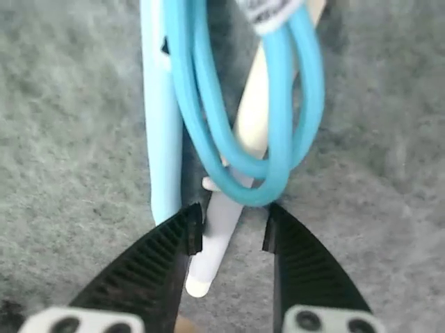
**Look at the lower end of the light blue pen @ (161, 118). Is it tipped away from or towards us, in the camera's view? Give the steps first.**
Ends: lower (170, 223); upper (151, 0)
Axis, upper to lower (right, down, forward): x=-0.04, y=0.82, z=0.58
Result: Away from us

